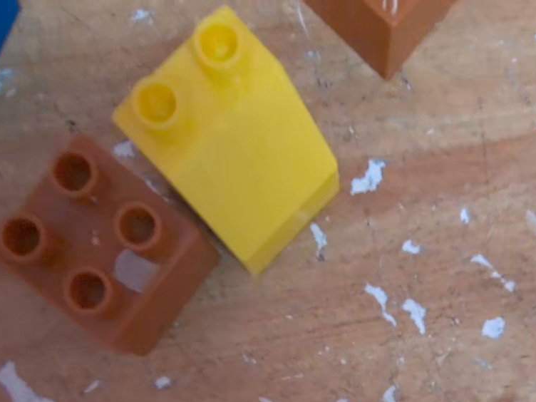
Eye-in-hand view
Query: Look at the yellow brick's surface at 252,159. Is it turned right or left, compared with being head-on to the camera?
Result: Right
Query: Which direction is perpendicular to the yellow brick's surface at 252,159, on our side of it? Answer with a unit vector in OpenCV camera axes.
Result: x=0.29, y=0.08, z=-0.95
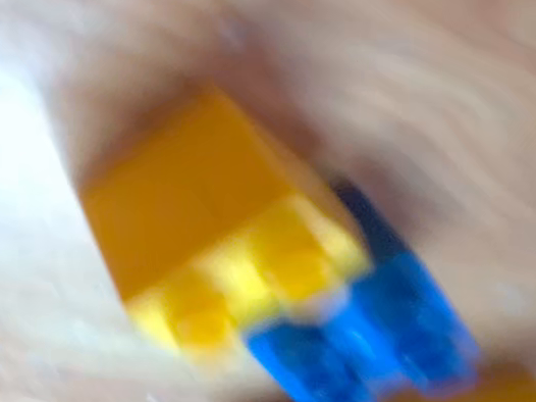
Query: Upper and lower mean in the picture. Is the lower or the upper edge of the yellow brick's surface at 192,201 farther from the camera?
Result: Upper
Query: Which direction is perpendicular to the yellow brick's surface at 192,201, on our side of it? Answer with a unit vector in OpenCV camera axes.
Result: x=-0.44, y=-0.41, z=-0.80
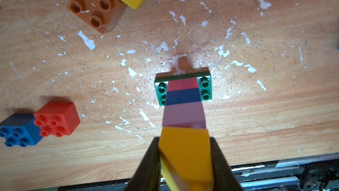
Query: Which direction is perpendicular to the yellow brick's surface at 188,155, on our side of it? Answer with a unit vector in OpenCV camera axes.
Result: x=-0.08, y=-0.69, z=-0.72
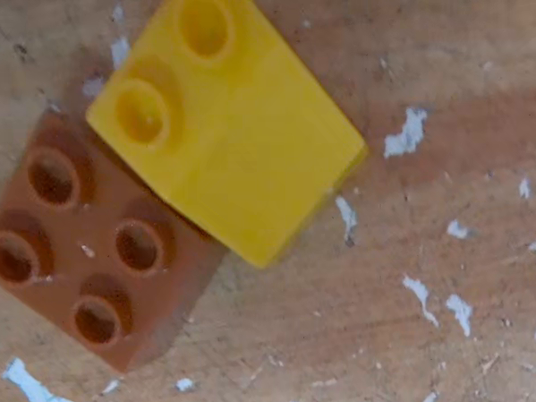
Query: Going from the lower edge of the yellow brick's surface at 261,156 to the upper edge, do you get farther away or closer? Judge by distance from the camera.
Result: Closer
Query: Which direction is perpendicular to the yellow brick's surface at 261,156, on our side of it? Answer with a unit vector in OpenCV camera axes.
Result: x=0.35, y=0.45, z=-0.83
